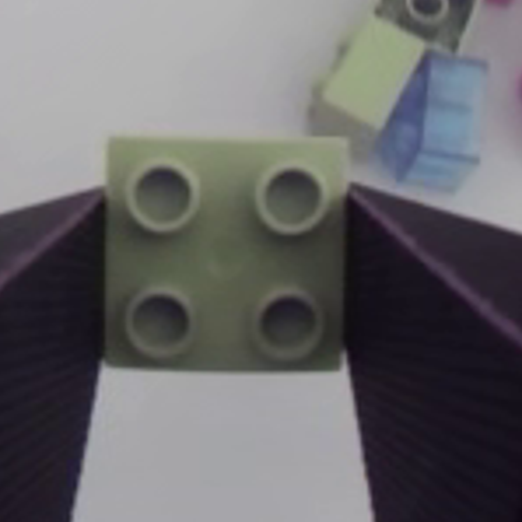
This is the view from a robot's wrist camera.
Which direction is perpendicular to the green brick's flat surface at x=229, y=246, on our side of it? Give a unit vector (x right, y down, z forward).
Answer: [0.05, 0.05, -1.00]
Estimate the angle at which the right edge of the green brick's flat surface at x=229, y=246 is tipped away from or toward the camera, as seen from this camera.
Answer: Away by 1 deg.
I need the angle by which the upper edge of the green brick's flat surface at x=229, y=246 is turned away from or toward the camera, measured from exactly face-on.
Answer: Toward by 2 deg.
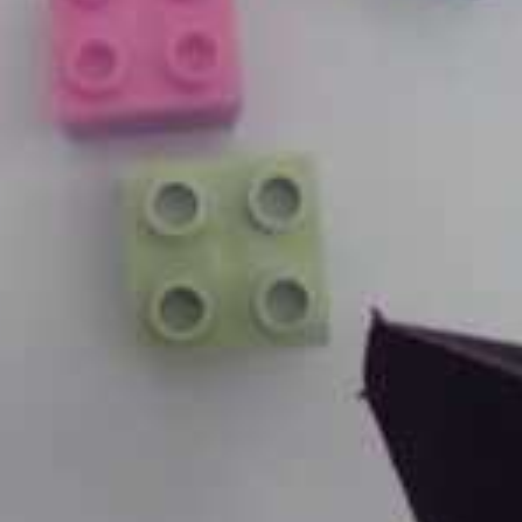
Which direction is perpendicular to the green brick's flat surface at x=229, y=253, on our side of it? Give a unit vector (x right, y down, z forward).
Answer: [0.11, 0.02, -0.99]
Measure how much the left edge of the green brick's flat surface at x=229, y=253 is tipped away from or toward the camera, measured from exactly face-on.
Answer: Toward by 4 deg.
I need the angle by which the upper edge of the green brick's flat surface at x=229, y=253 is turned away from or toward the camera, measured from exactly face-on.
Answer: Toward by 1 deg.
